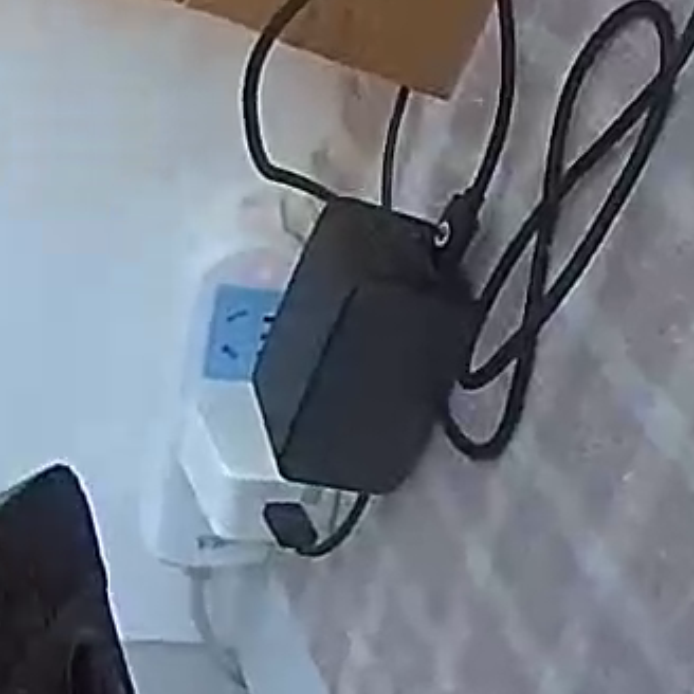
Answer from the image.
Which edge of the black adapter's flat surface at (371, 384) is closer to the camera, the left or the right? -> The left edge.
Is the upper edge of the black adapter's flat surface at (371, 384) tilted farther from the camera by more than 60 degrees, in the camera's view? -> No.
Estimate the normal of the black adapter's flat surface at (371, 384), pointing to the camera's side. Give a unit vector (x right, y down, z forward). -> x=0.23, y=0.58, z=-0.78
